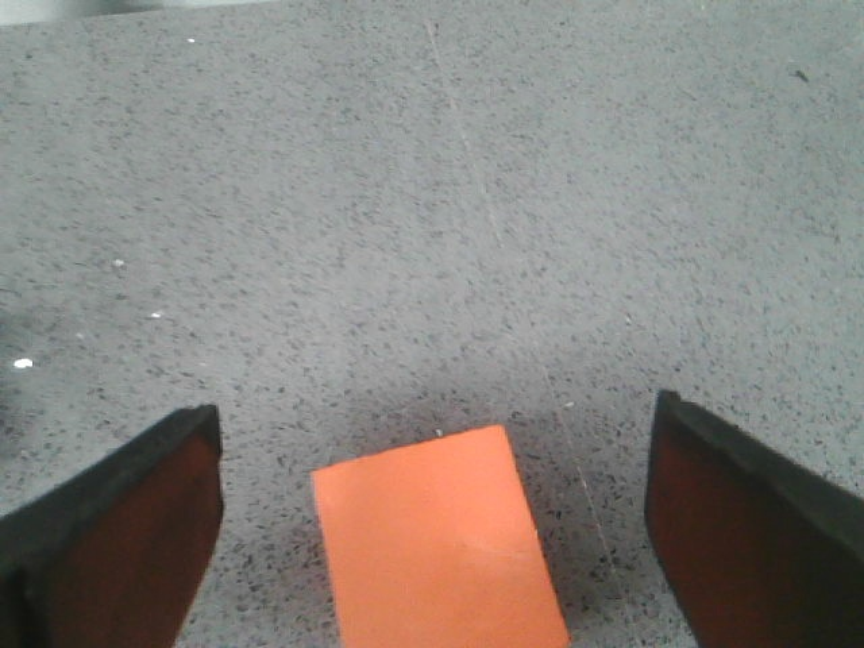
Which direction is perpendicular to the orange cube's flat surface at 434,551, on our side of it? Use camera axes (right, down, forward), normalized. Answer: [0.08, -0.49, -0.87]
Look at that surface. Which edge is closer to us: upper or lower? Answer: Lower
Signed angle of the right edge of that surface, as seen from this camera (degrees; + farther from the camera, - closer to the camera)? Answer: 5
